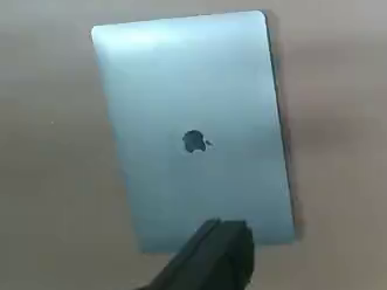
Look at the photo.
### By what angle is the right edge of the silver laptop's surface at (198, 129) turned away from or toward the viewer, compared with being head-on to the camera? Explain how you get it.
Normal (right, down, forward): x=-0.39, y=0.30, z=-0.87
Result: toward the viewer by 24°

